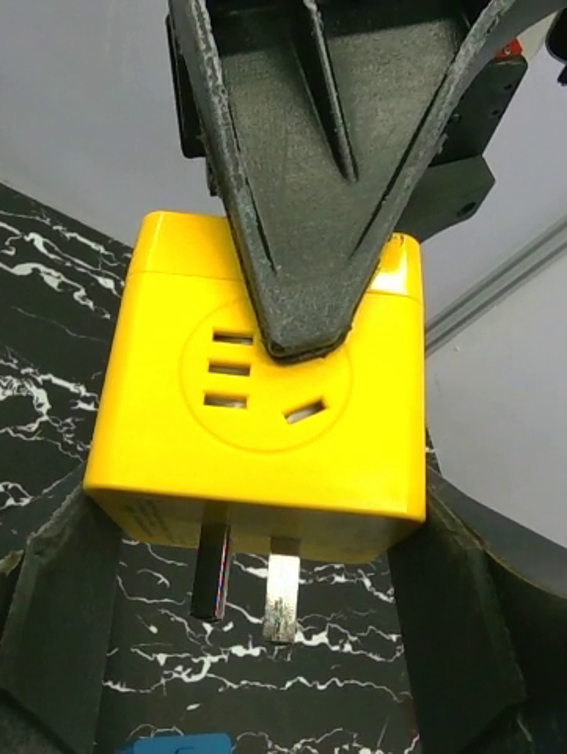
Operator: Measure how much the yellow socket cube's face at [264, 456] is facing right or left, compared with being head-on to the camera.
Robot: 1 degree right
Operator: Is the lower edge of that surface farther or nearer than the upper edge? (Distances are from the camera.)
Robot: nearer
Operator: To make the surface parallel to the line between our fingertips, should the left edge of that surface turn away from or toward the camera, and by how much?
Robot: turn it 1 degree away from the camera
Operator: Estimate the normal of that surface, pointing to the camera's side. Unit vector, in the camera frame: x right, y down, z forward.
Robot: (0.04, -0.38, -0.93)
